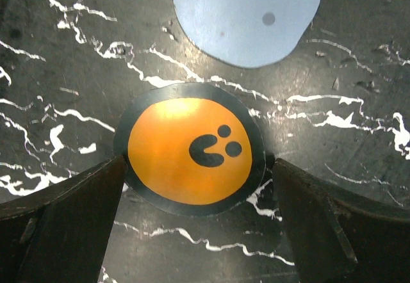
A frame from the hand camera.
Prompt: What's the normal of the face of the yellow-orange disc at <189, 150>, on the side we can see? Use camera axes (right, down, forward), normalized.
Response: x=0.00, y=0.19, z=-0.98

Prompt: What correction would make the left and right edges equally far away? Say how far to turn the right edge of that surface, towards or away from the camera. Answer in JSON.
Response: {"turn": "away", "degrees": 4}

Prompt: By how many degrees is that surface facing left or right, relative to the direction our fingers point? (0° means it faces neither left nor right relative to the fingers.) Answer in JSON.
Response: {"direction": "left", "degrees": 1}

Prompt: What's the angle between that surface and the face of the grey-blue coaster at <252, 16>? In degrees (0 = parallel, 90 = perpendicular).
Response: 0°

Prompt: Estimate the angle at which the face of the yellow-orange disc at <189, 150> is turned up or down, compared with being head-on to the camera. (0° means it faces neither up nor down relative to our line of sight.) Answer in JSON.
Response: {"direction": "down", "degrees": 13}

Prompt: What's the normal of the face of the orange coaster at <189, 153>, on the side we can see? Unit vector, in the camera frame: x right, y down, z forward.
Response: x=-0.01, y=0.19, z=-0.98

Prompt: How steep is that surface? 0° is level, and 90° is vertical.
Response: 0°

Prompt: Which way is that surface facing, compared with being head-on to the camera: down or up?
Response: Down

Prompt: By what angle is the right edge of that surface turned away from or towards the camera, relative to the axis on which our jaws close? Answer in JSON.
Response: {"direction": "towards", "degrees": 1}

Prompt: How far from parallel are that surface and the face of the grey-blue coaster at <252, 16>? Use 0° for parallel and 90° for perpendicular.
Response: 0°

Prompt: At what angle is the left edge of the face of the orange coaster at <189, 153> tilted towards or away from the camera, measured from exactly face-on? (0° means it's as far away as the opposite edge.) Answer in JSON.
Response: {"direction": "away", "degrees": 4}

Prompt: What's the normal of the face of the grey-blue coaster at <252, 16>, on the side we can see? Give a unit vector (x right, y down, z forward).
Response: x=0.00, y=0.19, z=-0.98

